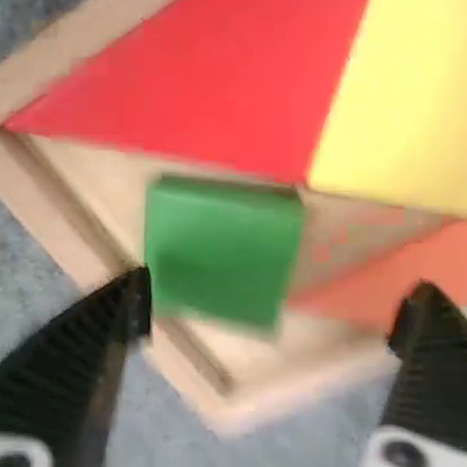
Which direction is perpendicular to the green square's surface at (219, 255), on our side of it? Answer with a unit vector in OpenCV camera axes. (0.00, 0.54, -0.84)
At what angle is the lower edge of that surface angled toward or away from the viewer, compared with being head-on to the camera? 35 degrees away from the viewer
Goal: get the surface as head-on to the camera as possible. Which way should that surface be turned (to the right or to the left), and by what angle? turn it 2 degrees to the right
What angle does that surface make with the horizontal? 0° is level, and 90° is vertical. 6 degrees
